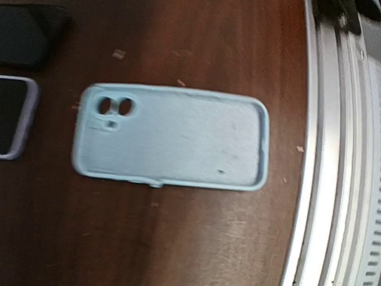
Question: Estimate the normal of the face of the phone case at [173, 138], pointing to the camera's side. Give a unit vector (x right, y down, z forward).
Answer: x=0.10, y=-0.21, z=-0.97

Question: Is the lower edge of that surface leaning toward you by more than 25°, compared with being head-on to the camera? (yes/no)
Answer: No

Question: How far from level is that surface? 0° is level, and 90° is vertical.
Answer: 1°

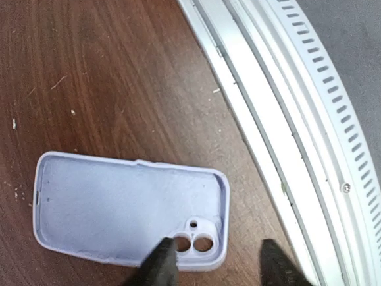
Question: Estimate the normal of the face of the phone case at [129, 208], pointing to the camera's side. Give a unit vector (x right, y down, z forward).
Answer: x=0.09, y=-0.07, z=-0.99

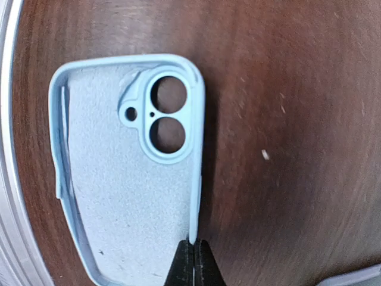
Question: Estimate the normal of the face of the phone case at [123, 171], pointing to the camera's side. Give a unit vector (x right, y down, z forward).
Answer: x=-0.08, y=0.23, z=-0.97

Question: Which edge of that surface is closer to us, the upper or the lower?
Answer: Upper

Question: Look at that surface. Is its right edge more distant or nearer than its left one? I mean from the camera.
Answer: Nearer

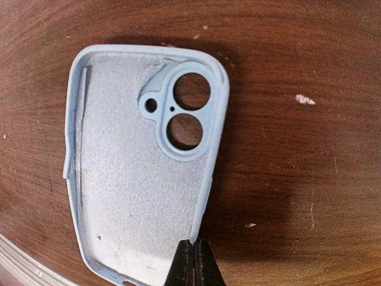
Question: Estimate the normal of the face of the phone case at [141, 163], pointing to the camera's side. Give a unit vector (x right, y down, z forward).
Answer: x=-0.20, y=0.21, z=-0.96

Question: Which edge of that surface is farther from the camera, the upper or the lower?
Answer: Lower

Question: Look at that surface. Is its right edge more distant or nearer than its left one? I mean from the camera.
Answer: Nearer

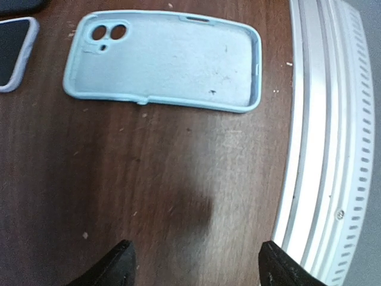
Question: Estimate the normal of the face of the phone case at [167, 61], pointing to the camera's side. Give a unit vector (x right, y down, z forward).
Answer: x=0.10, y=-0.04, z=-0.99

